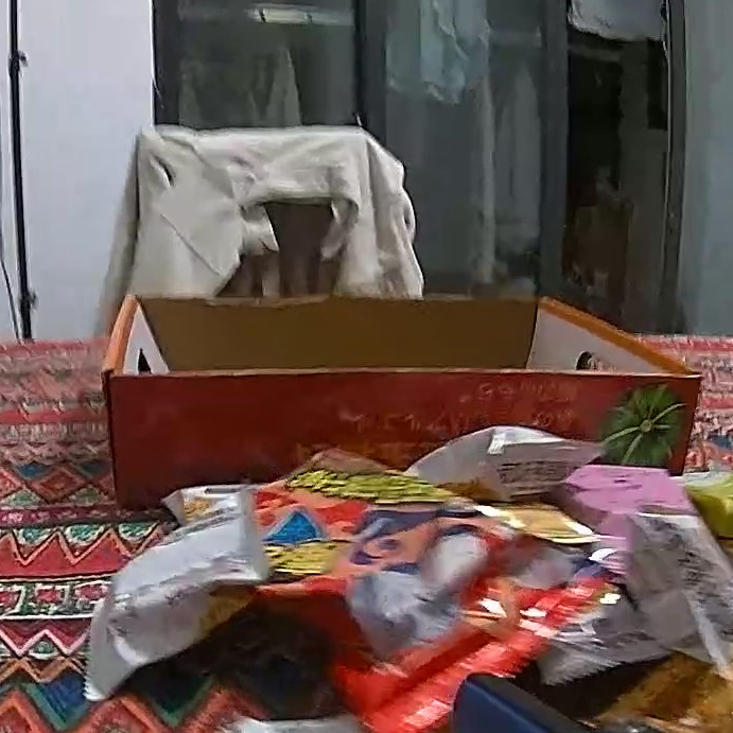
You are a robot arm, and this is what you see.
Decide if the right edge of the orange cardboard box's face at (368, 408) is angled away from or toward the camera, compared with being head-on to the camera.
Away from the camera.
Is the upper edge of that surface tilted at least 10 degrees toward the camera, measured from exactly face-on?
Yes.
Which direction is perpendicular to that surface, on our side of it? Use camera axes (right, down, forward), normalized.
(0.26, 0.29, -0.92)
